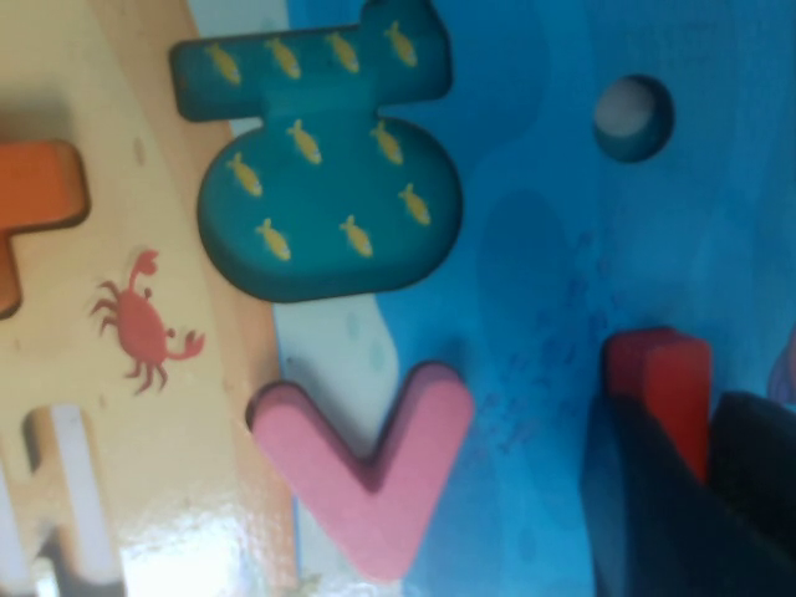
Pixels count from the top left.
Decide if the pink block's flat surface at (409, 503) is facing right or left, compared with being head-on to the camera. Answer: Right
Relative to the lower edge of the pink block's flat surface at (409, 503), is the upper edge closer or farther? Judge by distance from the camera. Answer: Closer
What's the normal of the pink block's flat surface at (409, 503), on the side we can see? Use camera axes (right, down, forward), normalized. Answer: (0.15, 0.17, -0.97)
